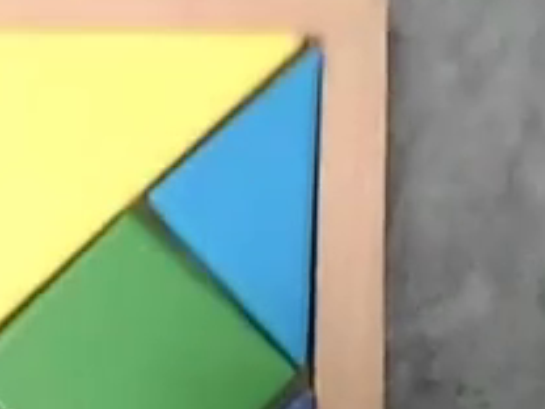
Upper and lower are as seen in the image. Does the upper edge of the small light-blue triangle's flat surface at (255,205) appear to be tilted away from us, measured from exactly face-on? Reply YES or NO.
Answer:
YES
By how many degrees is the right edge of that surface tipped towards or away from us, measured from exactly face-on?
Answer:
Away from us by 1 deg.
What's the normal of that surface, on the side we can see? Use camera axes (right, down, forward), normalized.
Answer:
(0.03, -0.19, -0.98)
